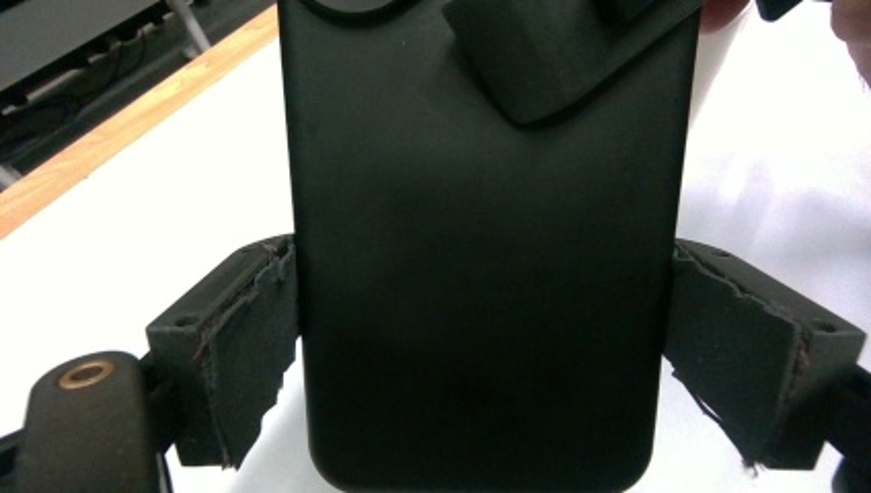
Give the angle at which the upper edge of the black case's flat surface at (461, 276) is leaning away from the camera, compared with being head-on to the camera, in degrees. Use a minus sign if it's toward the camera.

-11

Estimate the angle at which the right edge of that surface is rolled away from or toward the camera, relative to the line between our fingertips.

2° toward

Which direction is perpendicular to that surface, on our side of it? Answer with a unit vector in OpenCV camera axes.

x=-0.04, y=0.13, z=-0.99

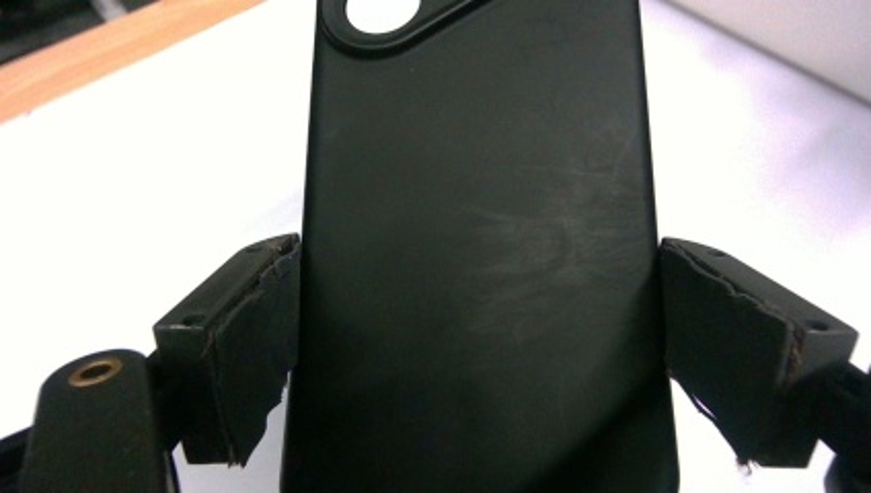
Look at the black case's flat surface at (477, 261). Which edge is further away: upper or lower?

upper

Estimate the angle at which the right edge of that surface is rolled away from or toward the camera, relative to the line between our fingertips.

1° toward

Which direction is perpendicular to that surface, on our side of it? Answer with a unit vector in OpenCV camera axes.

x=-0.02, y=-0.18, z=-0.98

